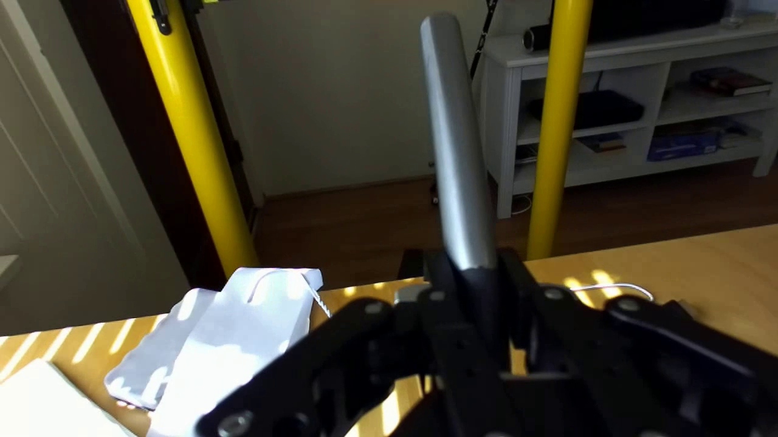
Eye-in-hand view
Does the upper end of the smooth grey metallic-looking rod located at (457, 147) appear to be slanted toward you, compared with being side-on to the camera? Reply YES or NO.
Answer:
NO
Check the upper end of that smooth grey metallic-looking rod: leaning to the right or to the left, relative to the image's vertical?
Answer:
Left
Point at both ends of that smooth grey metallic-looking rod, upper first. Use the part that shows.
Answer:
(436, 13) and (477, 270)
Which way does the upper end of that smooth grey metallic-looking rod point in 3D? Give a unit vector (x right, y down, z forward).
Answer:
[-0.11, -0.96, 0.26]
